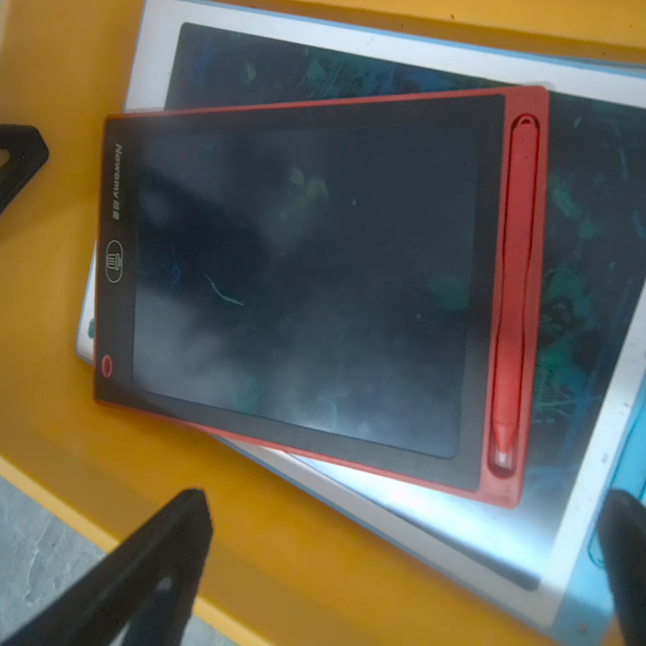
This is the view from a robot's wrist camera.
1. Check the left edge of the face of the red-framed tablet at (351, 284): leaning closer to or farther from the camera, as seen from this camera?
Farther from the camera
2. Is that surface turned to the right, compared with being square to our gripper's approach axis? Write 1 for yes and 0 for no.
0
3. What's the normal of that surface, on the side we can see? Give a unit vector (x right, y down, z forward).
x=-0.48, y=0.16, z=-0.86
